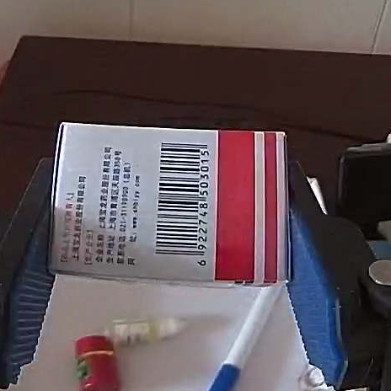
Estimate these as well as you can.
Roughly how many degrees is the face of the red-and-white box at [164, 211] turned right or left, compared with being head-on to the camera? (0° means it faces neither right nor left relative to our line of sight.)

0°

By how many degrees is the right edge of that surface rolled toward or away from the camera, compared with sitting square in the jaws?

0°

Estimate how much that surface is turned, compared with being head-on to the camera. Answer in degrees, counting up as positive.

10

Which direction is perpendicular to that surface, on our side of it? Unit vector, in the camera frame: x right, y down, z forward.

[0.06, -0.20, -0.98]

